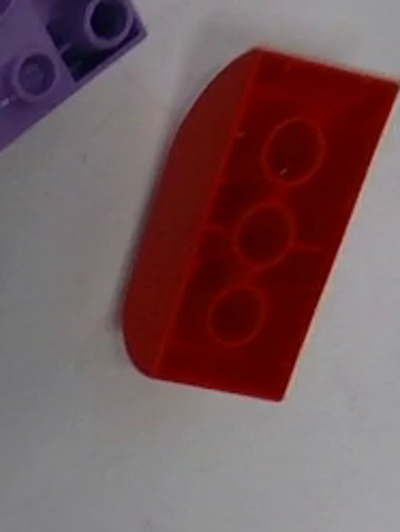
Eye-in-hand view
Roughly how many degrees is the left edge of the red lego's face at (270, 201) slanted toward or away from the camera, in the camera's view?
32 degrees toward the camera
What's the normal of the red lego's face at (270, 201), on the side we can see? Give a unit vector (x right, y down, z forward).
(0.49, 0.02, -0.87)
